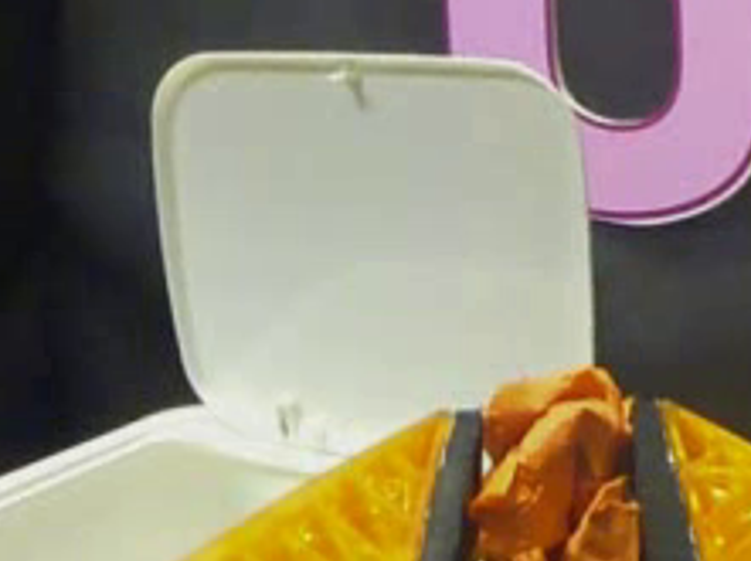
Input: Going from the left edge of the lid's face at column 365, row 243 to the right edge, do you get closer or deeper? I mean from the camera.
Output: Closer
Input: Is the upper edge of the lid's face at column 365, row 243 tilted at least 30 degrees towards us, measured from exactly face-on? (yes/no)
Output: No
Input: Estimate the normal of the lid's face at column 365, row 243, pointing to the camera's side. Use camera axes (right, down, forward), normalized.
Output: [-0.37, 0.35, -0.86]
